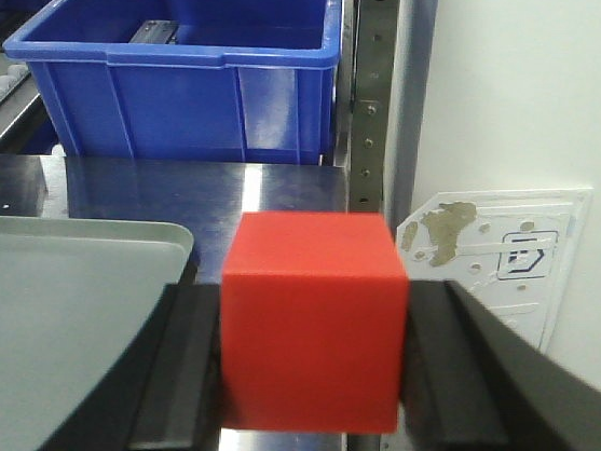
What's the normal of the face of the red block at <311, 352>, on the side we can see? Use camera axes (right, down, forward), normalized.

[0.09, 0.49, -0.87]

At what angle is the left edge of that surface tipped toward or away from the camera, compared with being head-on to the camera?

8° toward.

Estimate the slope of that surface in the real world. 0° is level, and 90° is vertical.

83°.

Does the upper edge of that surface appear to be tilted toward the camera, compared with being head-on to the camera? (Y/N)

Y

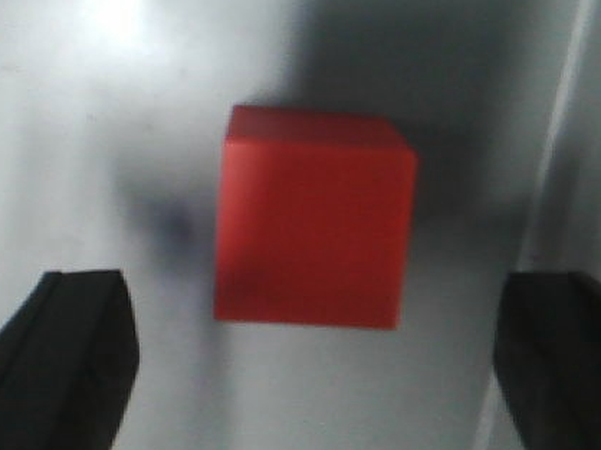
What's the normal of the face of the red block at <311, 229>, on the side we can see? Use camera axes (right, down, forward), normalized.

[0.05, 0.28, -0.96]

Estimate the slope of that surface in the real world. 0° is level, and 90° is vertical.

4°.

